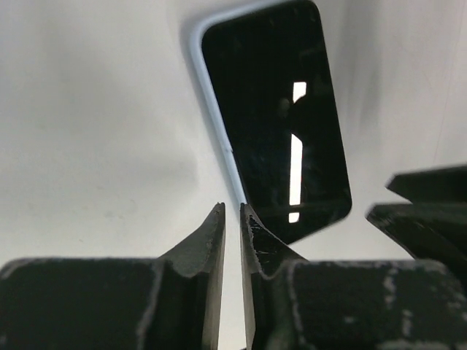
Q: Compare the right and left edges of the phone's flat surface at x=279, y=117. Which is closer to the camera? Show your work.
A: Normal (right, down, forward): (0.34, 0.28, -0.90)
Result: The left edge.
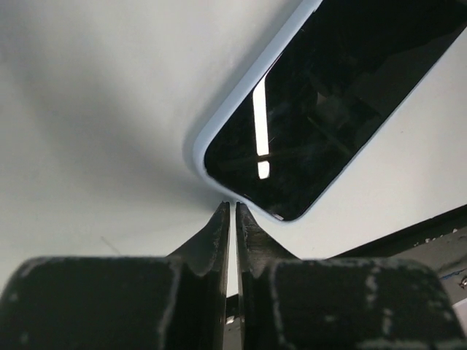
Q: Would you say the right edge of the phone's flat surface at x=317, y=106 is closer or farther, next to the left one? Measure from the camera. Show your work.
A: Normal (right, down, forward): (0.35, 0.45, -0.82)
Result: Farther.
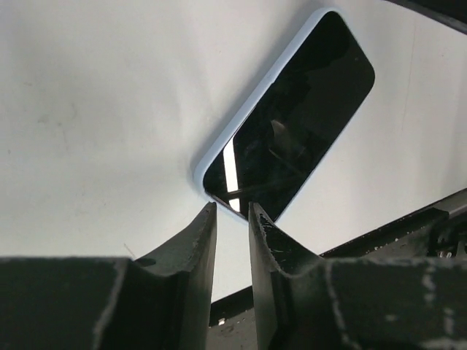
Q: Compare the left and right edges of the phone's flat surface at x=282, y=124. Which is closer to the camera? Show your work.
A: Normal (right, down, forward): (0.45, 0.29, -0.85)
Result: The left edge.
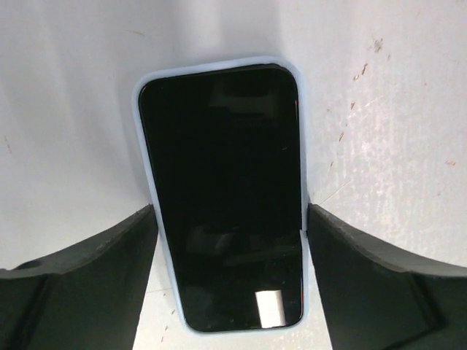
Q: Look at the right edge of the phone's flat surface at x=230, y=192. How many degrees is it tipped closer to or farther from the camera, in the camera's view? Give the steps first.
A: Normal (right, down, forward): (-0.04, 0.32, -0.95)
Result: Closer to the camera by 3 deg.
